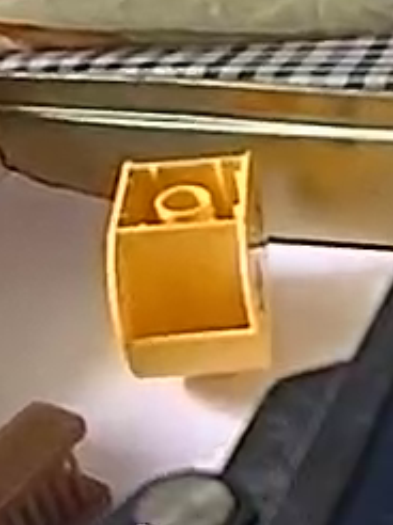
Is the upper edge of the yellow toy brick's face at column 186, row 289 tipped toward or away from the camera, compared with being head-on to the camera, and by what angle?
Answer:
0°
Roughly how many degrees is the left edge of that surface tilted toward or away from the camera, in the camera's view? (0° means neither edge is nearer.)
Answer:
8° away
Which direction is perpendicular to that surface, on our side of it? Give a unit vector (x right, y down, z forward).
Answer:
(-0.13, -0.01, -0.99)
